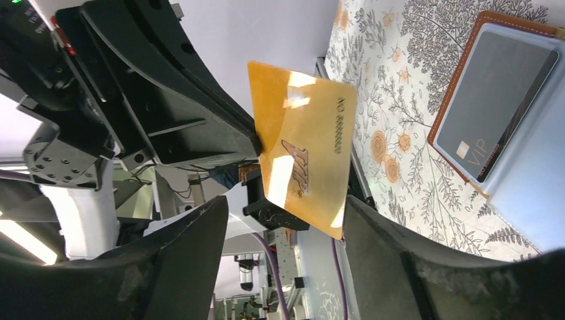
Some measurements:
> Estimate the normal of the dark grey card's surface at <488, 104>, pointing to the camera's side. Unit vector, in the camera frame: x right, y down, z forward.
[-0.99, 0.03, -0.14]
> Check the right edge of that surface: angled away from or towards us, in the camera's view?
Towards us
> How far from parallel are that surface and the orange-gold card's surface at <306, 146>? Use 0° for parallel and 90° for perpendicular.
39°
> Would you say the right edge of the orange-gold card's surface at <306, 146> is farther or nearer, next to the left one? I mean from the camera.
Nearer
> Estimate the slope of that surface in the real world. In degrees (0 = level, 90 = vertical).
41°
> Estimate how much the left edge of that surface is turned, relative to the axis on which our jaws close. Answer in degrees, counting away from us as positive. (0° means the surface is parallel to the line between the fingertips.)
43
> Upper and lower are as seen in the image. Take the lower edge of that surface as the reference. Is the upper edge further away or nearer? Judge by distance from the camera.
Nearer
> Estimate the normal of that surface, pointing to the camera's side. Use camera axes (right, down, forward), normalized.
[-0.69, 0.40, -0.61]
